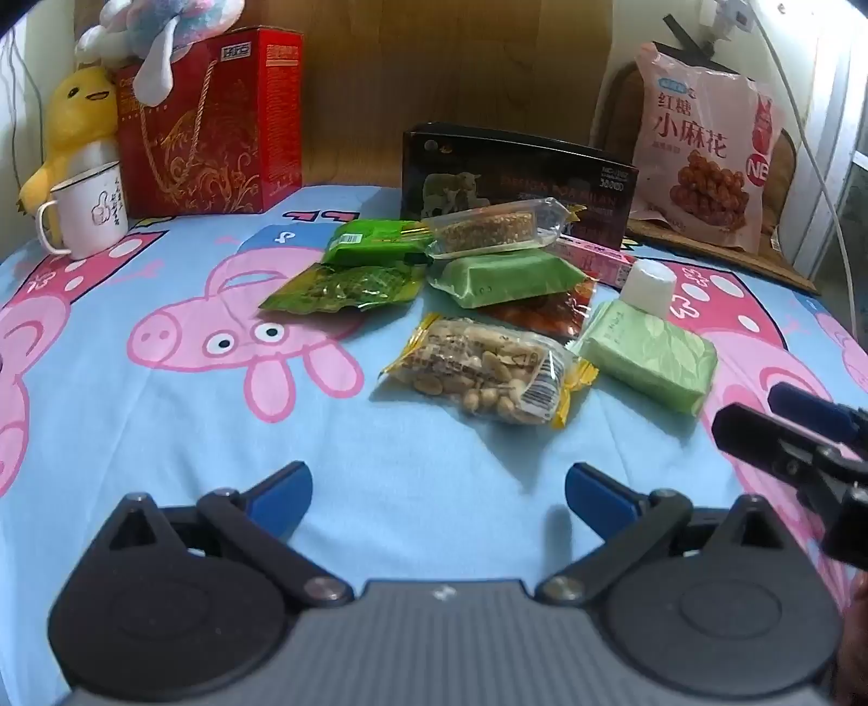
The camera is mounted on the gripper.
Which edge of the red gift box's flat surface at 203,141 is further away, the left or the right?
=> left
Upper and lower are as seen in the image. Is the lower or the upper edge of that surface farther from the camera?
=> lower
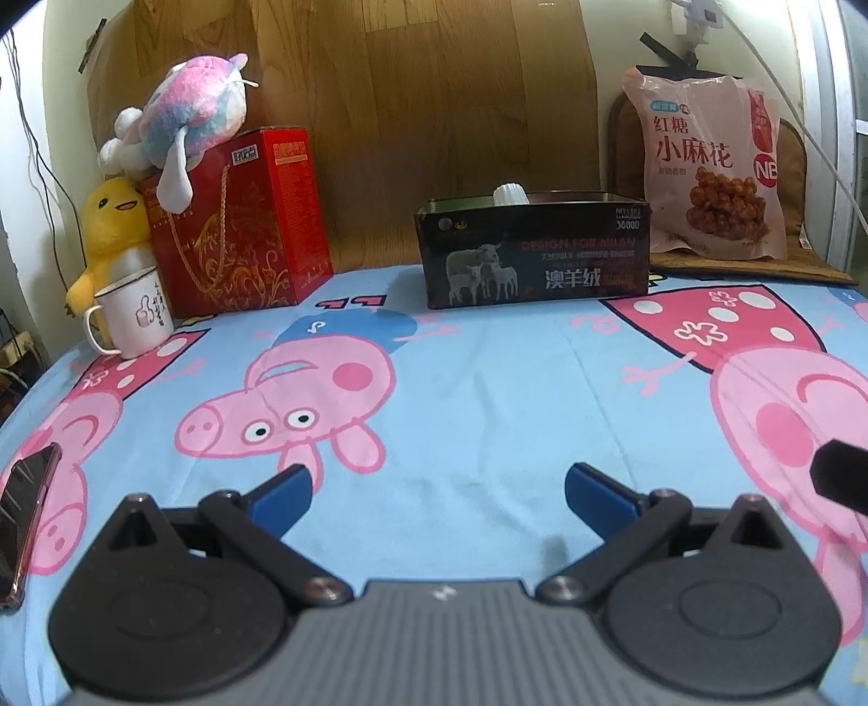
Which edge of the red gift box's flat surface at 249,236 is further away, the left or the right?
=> left
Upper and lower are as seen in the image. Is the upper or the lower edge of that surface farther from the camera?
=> lower
